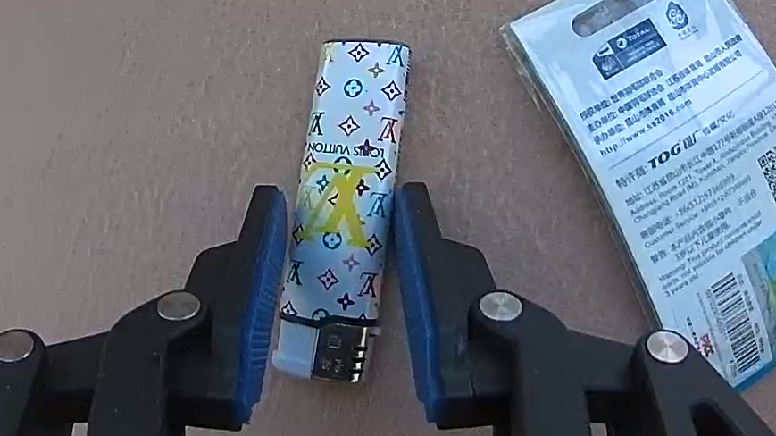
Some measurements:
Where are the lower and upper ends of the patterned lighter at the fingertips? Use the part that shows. (x=320, y=380) and (x=363, y=39)
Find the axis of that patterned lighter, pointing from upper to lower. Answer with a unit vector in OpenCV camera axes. x=-0.11, y=0.99, z=-0.04
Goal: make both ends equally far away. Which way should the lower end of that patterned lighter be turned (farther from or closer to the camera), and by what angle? turn it farther from the camera by 3 deg
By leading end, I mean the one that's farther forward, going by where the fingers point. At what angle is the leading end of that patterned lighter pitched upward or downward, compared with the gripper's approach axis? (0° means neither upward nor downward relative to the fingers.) up by 57 deg
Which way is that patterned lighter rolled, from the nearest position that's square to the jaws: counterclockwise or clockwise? CW
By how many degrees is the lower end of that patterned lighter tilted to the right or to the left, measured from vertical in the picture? left by 7 deg
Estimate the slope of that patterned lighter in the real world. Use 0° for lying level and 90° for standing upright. 1 deg
